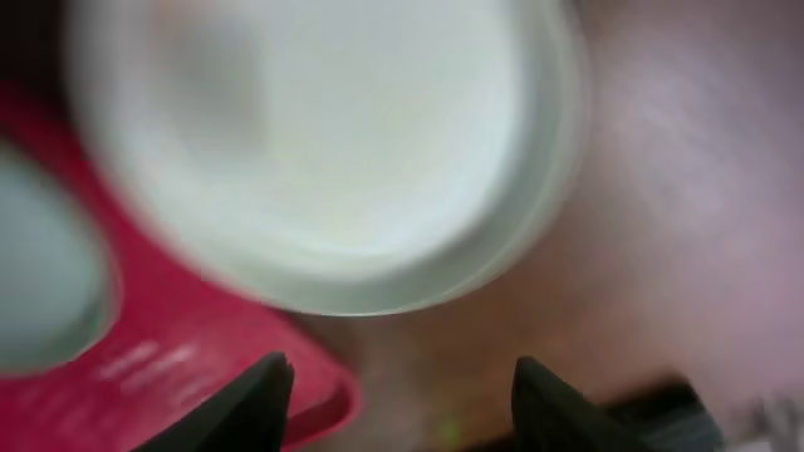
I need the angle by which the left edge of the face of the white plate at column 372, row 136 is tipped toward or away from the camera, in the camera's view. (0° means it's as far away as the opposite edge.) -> 0 deg
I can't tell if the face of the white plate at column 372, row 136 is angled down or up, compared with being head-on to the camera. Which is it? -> down
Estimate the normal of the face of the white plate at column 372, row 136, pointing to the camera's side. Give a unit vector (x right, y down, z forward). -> [0.06, 0.51, -0.86]
